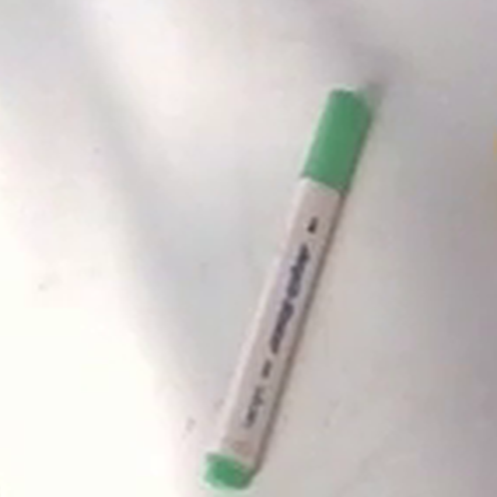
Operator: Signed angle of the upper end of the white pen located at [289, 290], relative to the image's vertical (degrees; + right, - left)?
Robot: 18
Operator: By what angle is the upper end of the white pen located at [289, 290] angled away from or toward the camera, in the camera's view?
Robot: away by 17°
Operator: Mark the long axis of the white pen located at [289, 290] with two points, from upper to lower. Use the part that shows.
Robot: [355, 91] and [224, 487]
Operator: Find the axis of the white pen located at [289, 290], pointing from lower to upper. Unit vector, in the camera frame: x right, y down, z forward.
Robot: (0.30, -0.90, 0.30)
